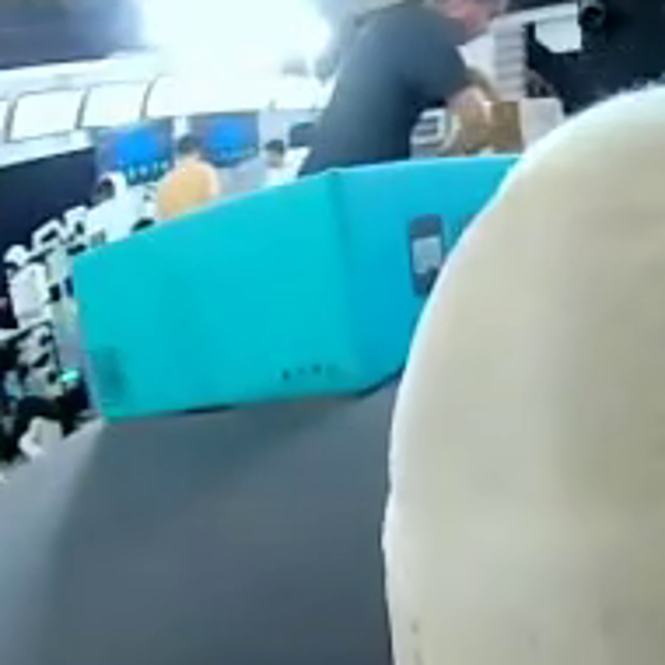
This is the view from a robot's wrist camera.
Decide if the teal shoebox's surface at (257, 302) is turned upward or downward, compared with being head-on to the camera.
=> Down
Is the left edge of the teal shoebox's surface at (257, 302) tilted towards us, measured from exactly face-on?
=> No
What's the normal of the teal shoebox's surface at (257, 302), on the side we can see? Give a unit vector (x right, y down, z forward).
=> x=-0.54, y=0.27, z=-0.79
